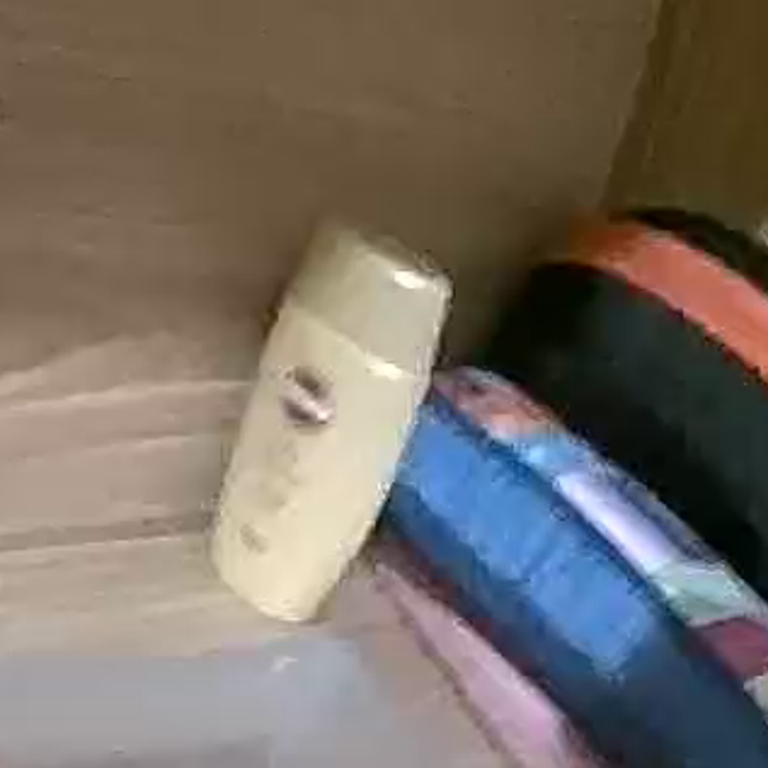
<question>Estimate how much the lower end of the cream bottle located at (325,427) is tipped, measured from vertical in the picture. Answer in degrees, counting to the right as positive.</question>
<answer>-19</answer>
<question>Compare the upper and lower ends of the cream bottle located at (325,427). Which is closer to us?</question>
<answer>Upper.</answer>
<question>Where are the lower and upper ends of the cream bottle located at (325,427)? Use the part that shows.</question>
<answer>(258,614) and (385,238)</answer>
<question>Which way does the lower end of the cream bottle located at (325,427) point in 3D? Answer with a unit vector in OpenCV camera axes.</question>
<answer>[-0.35, 0.89, 0.29]</answer>
